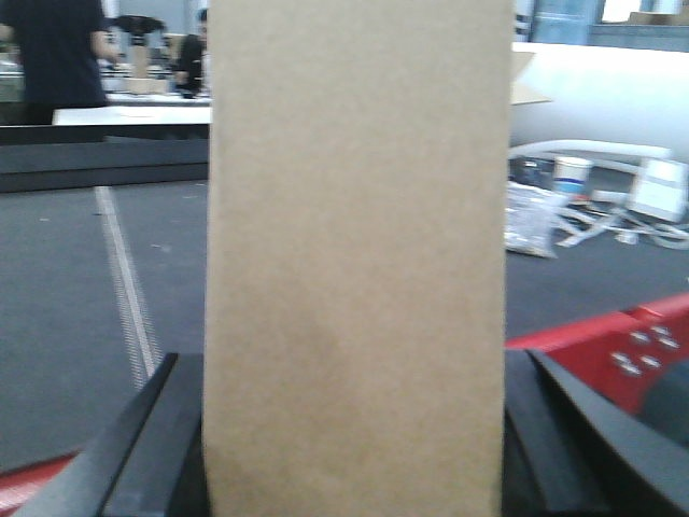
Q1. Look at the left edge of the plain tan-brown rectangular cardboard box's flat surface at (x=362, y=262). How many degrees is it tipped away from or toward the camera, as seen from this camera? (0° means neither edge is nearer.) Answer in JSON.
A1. {"direction": "toward", "degrees": 6}

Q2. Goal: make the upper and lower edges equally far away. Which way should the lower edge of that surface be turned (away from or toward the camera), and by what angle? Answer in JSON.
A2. {"turn": "toward", "degrees": 4}

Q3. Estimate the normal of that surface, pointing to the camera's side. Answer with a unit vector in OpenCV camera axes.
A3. (0.07, 0.07, -1.00)

